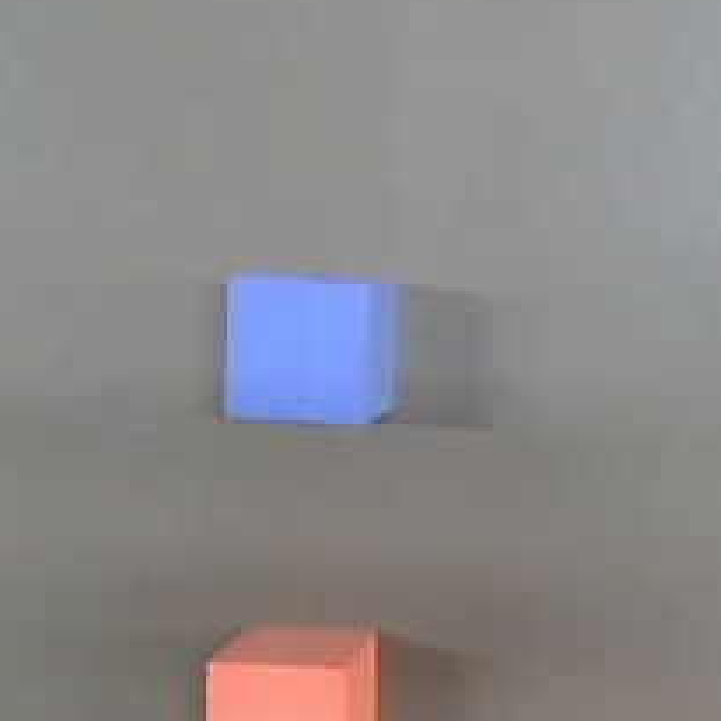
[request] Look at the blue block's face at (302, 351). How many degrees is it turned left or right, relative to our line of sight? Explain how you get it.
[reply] Normal (right, down, forward): [-0.26, 0.08, -0.96]
Result: Left by 17°.
